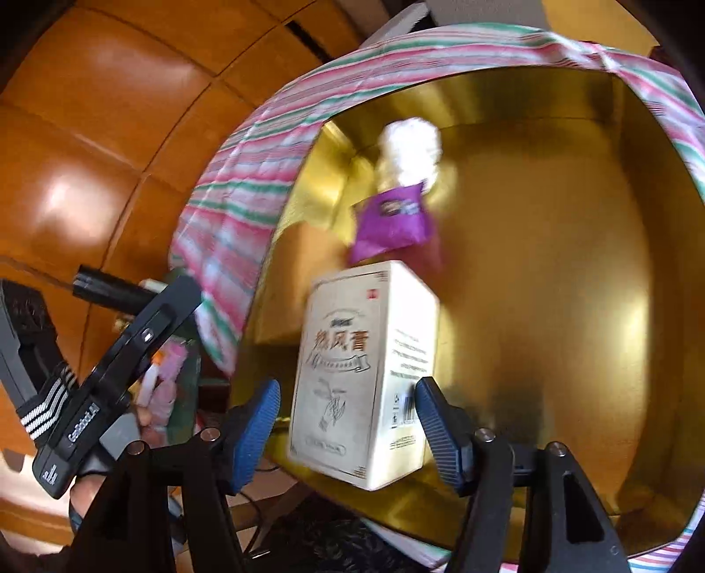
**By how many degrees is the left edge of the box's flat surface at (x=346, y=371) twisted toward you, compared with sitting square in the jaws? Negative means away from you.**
-36

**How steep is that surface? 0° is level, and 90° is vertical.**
2 deg

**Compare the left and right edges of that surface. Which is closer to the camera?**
right

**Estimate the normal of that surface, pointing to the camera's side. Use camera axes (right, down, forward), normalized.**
(-0.57, -0.33, -0.75)

